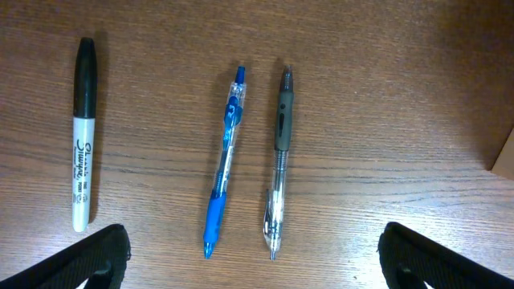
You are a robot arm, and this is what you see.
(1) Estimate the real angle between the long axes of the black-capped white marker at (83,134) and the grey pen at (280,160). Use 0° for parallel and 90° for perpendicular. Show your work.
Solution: Ends: lower (80,231); upper (86,37)
Axis, upper to lower (right, down, forward): (-0.17, 0.96, 0.21)
Other ends: upper (289,65); lower (270,259)
Other axis, lower to upper: (0.07, -0.97, -0.24)
Result: 6°
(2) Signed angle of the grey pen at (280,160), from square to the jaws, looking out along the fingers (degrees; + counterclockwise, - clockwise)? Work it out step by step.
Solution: Ends: upper (289,65); lower (270,259)
Axis, lower to upper (right, down, forward): (0.07, -0.97, -0.24)
Fingers: (0.01, -0.44, 0.90)
Result: -4
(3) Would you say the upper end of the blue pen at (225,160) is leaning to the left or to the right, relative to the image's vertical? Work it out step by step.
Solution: Ends: upper (241,66); lower (207,258)
Result: Right
